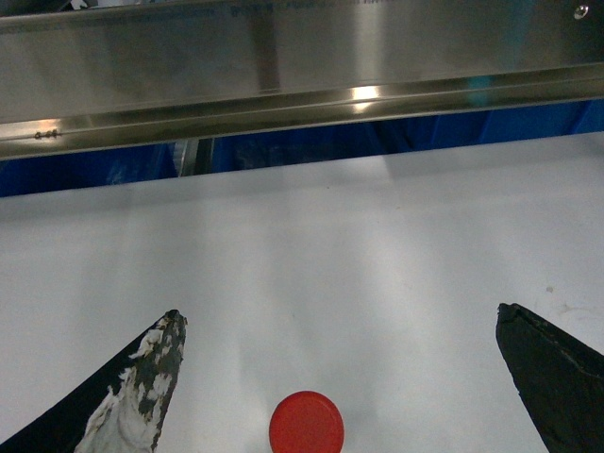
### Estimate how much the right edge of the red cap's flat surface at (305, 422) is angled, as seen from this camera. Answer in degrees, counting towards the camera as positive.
1

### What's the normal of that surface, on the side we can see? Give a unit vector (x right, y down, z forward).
[-0.03, -0.52, -0.85]

